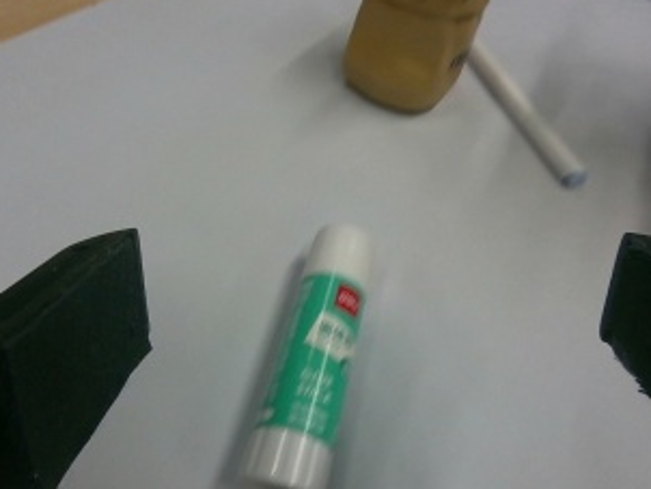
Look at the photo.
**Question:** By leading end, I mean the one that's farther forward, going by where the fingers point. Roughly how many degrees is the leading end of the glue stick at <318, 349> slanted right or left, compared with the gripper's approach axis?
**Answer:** right by 14°

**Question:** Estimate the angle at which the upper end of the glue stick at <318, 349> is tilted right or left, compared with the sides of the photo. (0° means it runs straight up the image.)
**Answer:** right by 15°

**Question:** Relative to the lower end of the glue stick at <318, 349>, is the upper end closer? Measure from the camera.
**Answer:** nope

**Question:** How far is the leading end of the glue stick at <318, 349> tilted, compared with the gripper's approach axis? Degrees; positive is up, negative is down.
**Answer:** 29

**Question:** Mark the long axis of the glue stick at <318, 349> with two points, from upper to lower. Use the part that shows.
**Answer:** <351, 226> and <280, 488>

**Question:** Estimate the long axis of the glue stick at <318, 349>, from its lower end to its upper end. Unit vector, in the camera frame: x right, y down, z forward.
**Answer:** x=0.23, y=-0.74, z=0.63

